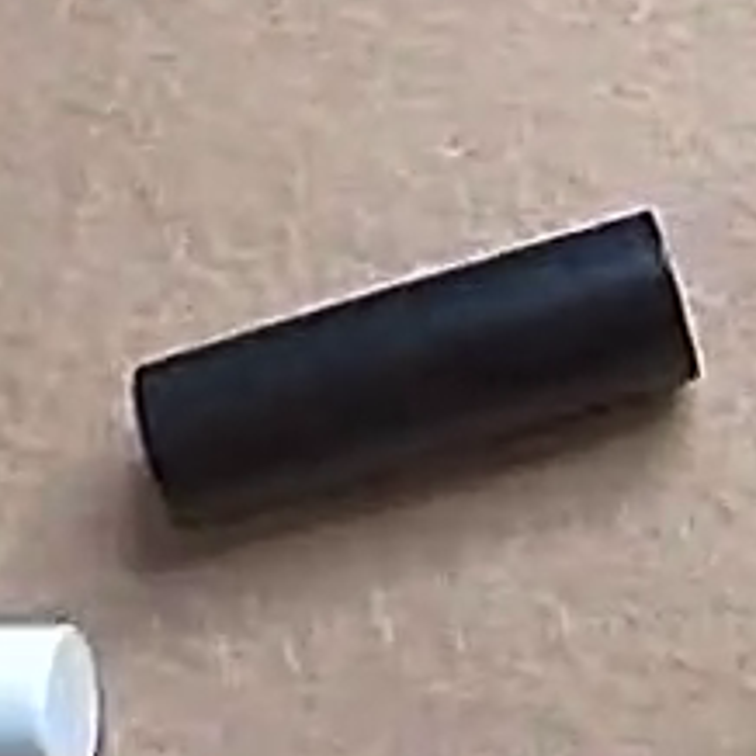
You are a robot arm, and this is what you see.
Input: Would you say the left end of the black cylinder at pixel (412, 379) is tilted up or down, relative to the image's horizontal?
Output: down
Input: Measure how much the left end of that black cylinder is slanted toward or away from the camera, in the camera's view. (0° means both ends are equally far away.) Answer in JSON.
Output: {"direction": "away", "degrees": 6}
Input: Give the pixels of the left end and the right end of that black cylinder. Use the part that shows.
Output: (143, 457) and (681, 300)
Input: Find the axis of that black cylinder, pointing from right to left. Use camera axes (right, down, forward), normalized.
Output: (-0.95, 0.28, 0.12)
